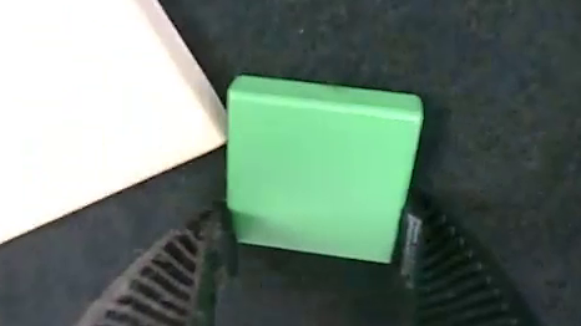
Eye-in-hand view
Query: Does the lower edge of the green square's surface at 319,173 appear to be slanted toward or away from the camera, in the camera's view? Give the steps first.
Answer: Normal (right, down, forward): (-0.14, 0.56, -0.82)
Result: away
